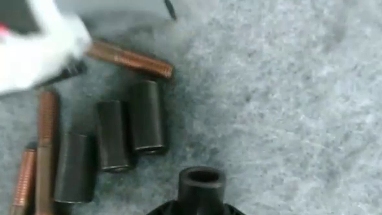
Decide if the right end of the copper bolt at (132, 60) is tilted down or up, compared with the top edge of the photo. Down
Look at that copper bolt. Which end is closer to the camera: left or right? Right
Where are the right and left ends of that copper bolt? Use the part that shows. (172, 72) and (88, 46)
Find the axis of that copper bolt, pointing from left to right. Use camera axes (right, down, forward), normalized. [0.93, 0.28, -0.22]
